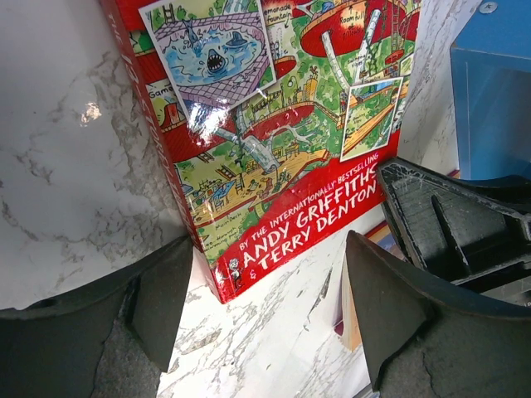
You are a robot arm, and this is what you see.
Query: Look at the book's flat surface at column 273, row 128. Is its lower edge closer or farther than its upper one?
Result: farther
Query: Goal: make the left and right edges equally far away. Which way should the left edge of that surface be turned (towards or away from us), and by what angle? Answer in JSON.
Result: {"turn": "away", "degrees": 40}
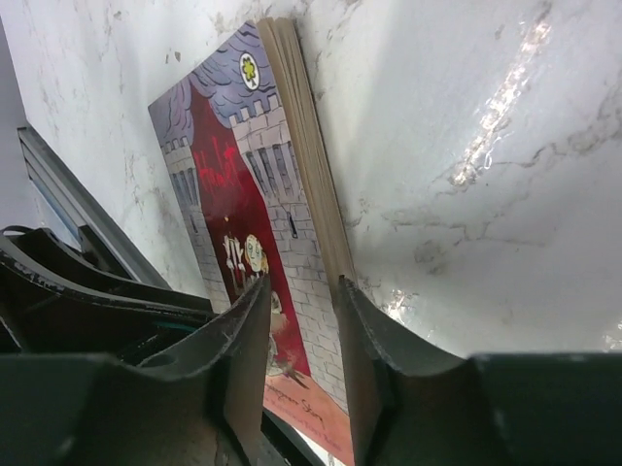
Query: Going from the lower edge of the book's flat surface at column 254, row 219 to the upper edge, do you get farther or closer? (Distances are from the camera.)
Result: closer
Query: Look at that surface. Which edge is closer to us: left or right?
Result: right
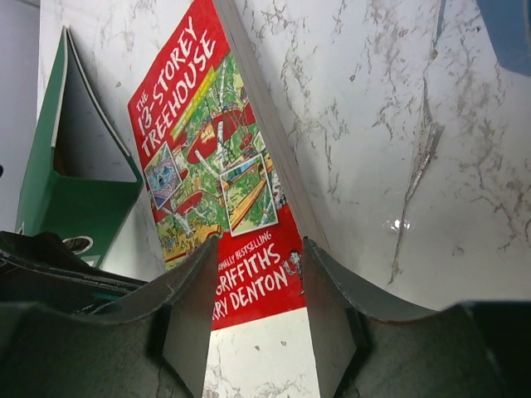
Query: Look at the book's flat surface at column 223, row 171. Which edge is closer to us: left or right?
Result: right
